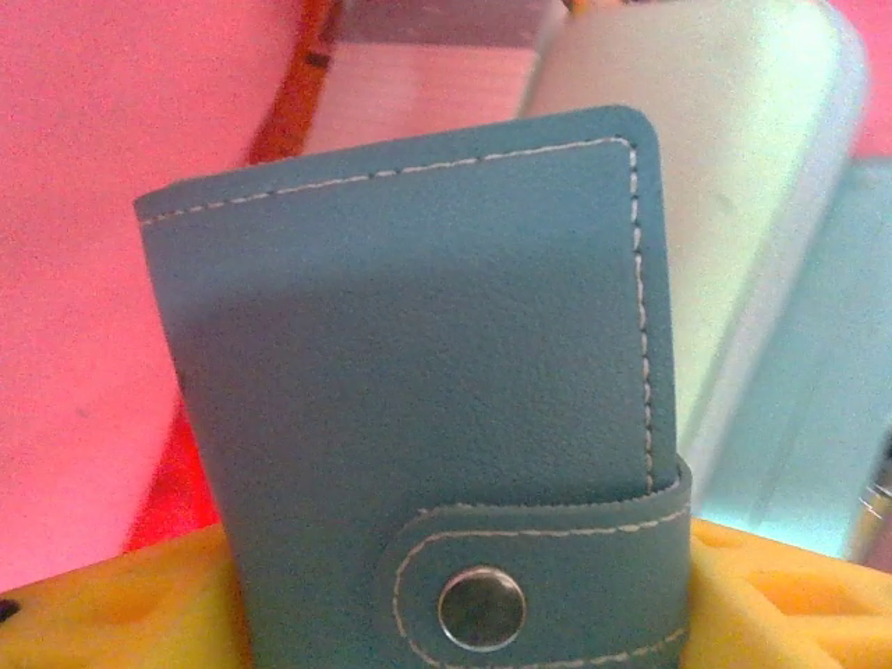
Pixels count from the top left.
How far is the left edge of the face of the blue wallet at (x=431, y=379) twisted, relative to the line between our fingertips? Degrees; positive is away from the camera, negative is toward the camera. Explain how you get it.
Normal (right, down, forward): (-0.05, 0.14, -0.99)
Line between the fingertips: (1.00, -0.02, -0.01)
Result: 2

